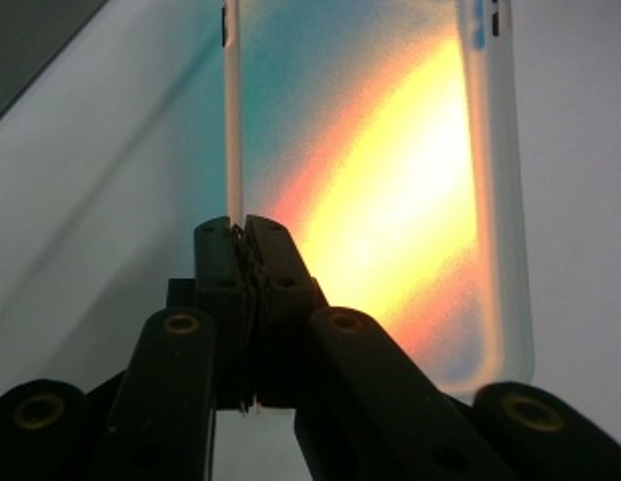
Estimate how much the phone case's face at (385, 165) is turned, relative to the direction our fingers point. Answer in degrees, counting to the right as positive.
2
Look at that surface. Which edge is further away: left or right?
Right.
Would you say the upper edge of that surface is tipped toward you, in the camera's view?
No.
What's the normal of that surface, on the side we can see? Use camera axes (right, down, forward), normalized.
(0.28, -0.18, -0.94)
